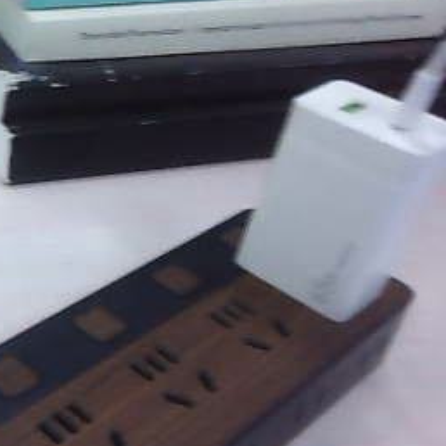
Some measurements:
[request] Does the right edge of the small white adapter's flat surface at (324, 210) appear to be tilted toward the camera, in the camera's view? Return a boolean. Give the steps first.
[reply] Normal (right, down, forward): x=-0.51, y=0.29, z=-0.81
Result: True
